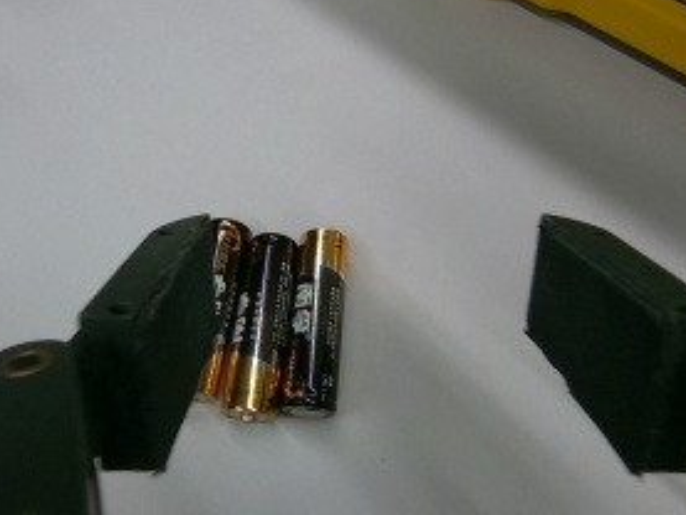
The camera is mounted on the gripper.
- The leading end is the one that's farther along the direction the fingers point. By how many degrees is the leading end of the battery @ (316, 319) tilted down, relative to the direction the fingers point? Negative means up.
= -43
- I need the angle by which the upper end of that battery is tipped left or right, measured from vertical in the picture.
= 6 degrees right
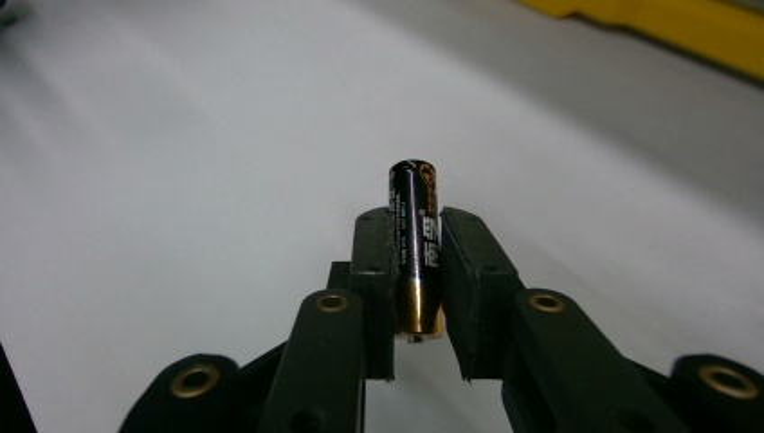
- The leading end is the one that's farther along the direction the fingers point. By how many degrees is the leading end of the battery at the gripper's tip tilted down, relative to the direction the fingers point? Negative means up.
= -51
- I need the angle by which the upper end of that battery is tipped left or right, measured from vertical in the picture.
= 2 degrees left
